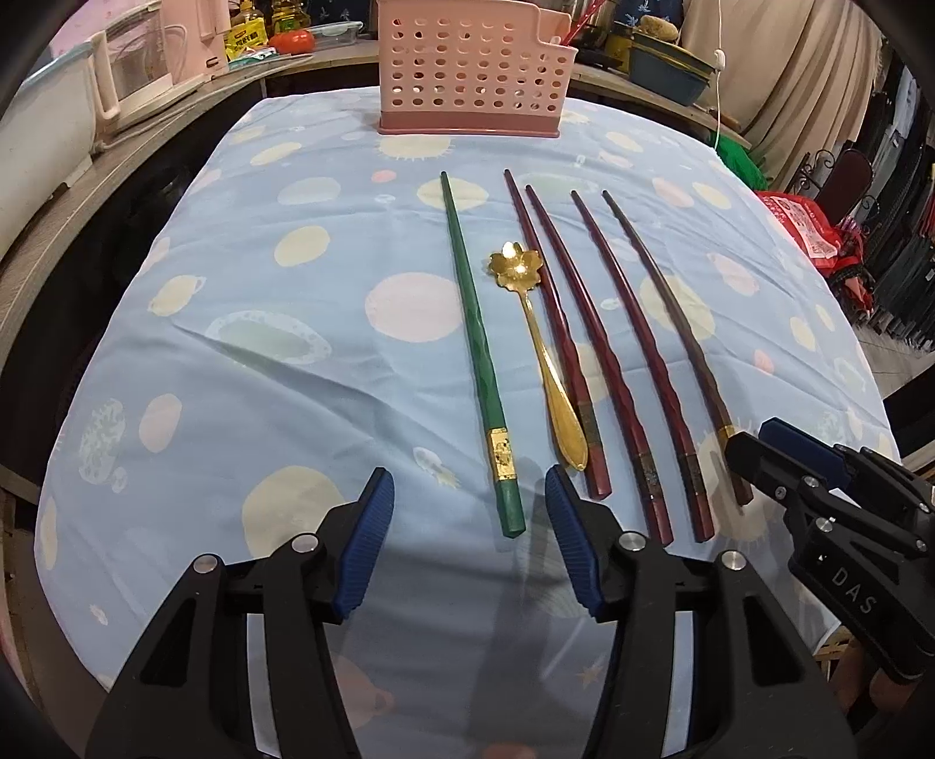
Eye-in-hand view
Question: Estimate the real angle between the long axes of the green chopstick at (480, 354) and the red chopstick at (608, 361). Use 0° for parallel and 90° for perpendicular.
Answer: 1°

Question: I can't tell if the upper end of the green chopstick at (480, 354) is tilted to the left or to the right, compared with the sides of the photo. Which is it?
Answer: to the left

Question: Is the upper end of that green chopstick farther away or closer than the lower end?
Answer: farther away

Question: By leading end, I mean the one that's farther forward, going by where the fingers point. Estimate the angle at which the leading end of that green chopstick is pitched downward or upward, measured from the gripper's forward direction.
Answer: 44° upward

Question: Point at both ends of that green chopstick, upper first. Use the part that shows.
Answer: (442, 172) and (515, 537)

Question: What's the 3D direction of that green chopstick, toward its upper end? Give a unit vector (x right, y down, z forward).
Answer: x=-0.14, y=-0.85, z=0.50

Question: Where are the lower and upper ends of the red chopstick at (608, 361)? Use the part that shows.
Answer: (663, 546) and (527, 185)

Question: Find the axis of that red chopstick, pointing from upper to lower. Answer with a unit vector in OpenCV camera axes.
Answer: x=0.14, y=0.86, z=-0.48

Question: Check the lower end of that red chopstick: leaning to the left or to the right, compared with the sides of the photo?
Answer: to the right

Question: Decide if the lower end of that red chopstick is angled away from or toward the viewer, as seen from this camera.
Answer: toward the viewer

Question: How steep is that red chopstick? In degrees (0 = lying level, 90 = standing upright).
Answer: 0°

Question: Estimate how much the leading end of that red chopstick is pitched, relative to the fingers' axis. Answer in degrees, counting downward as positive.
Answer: -45

